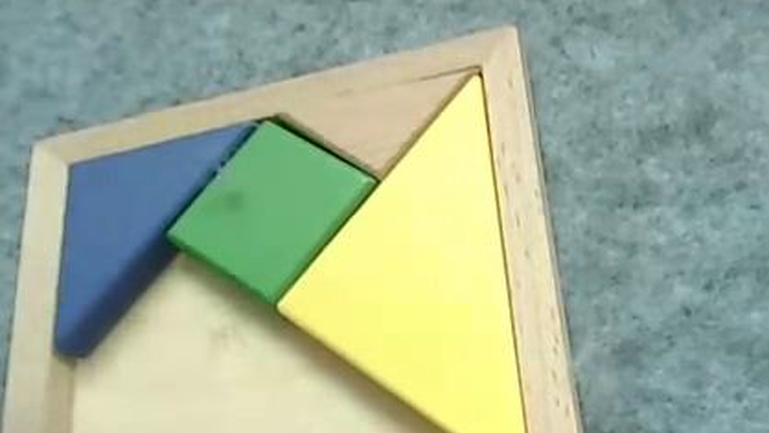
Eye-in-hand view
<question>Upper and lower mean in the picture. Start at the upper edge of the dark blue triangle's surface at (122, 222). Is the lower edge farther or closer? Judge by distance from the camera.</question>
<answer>closer</answer>
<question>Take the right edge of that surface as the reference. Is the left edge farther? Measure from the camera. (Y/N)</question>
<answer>Y</answer>
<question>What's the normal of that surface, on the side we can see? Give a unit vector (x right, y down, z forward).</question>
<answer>(-0.39, -0.51, -0.77)</answer>
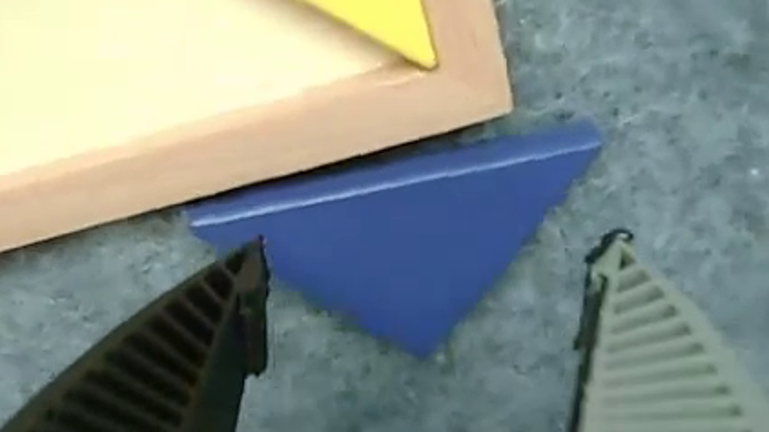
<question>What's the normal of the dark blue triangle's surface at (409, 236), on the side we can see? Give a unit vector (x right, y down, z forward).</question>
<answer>(0.08, 0.53, -0.85)</answer>
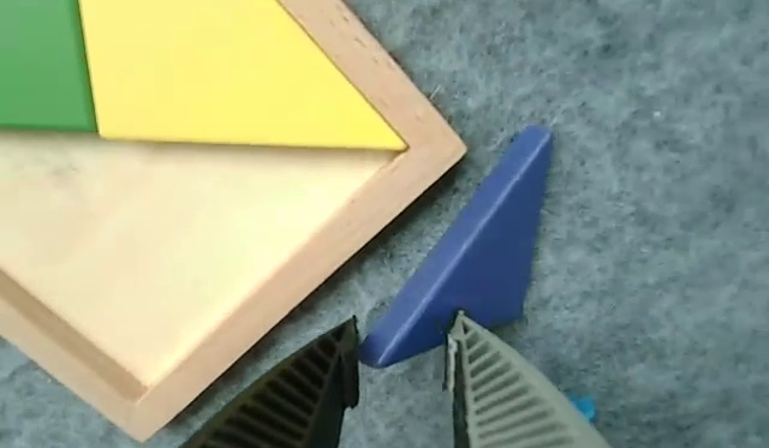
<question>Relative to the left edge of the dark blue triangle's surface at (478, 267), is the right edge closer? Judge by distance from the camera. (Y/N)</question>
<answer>N</answer>
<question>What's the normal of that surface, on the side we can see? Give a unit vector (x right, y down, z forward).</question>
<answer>(0.40, 0.33, -0.85)</answer>
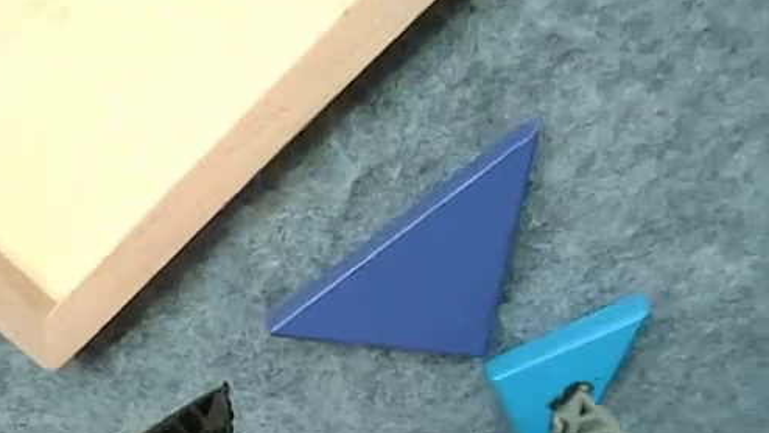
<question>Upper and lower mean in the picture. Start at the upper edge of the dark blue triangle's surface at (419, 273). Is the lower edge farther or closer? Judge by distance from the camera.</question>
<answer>farther</answer>
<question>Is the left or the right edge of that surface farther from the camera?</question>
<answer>right</answer>
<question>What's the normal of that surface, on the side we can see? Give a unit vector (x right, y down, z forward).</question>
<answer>(0.10, 0.24, -0.97)</answer>
